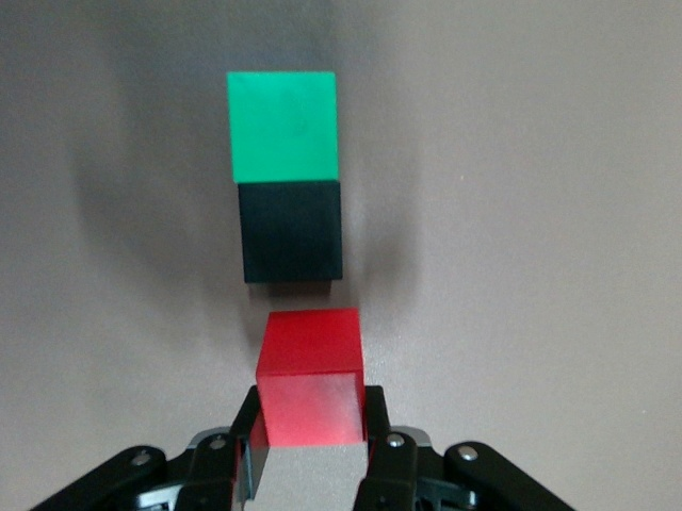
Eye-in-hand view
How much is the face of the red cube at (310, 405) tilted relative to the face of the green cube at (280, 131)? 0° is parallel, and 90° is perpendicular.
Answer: 14°.
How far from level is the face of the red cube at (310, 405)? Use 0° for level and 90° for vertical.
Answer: 11°.
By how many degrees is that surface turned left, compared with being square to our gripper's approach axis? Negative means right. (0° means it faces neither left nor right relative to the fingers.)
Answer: -1
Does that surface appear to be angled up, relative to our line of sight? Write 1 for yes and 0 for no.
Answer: 0
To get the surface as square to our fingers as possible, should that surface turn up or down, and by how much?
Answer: Turn it 16° up.
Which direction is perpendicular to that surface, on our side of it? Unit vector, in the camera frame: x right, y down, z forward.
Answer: x=0.03, y=0.38, z=-0.93
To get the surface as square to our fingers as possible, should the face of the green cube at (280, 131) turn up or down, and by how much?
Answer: Turn it 2° up.
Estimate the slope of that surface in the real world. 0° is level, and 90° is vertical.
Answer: 3°.
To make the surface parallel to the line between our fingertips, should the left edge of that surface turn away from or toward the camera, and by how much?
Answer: Turn it 5° away from the camera.
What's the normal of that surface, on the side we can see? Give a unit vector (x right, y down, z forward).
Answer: x=0.10, y=0.15, z=-0.98
